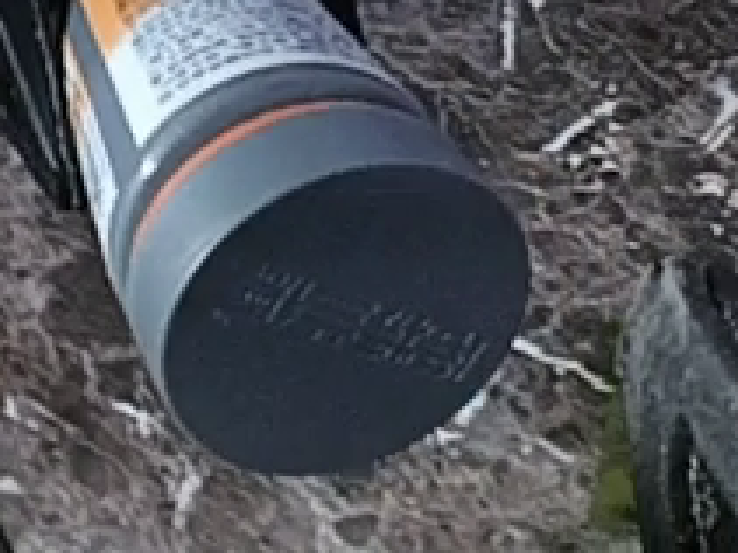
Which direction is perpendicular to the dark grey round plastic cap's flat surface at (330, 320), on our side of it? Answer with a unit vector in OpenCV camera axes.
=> [0.36, 0.56, -0.75]
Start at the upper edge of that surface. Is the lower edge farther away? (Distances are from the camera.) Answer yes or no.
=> Yes
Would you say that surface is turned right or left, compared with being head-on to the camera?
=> Right
